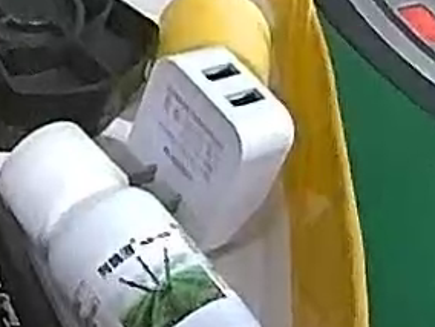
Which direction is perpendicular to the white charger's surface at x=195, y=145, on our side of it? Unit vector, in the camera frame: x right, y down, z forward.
(-0.72, 0.20, -0.66)

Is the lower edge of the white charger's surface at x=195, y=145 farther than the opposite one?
Yes

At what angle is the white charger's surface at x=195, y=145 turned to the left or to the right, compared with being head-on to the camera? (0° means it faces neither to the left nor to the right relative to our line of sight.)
To the left by 49°

